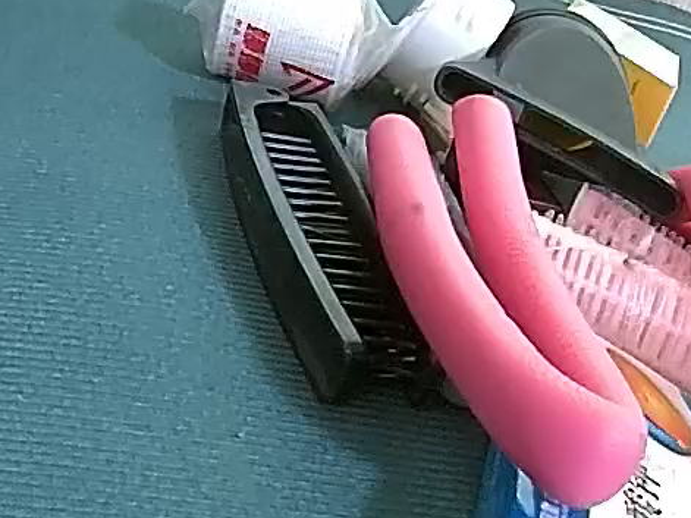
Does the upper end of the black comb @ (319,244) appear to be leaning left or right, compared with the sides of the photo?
Left.
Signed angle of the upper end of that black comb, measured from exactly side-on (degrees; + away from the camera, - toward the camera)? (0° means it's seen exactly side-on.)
50
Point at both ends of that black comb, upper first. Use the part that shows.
(254,79) and (373,414)
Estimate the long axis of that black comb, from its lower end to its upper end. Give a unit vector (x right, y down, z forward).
x=-0.23, y=-0.65, z=0.73
